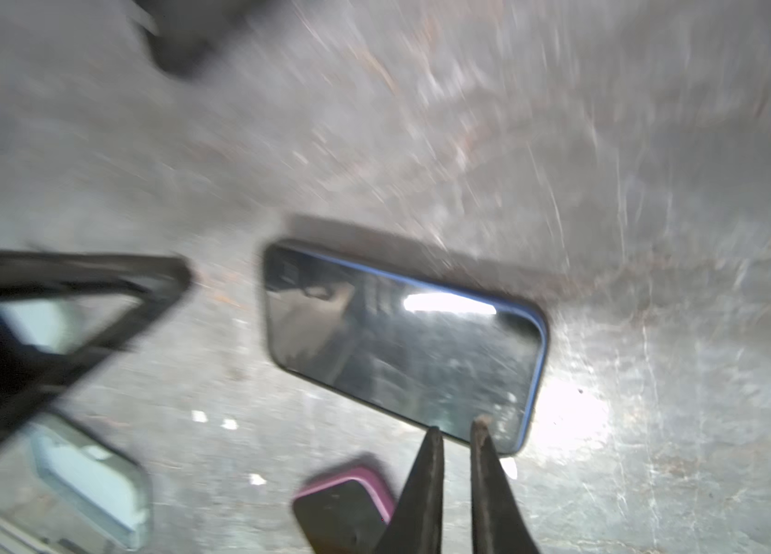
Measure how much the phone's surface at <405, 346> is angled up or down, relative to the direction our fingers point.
Up by 15 deg.

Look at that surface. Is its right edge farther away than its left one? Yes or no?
No.

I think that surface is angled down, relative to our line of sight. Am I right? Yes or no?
Yes.

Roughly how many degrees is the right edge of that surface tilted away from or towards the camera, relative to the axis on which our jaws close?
Towards the camera by 17 deg.

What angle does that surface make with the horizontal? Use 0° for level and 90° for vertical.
2 deg.

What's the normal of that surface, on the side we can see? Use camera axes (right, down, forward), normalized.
x=-0.48, y=0.22, z=-0.85

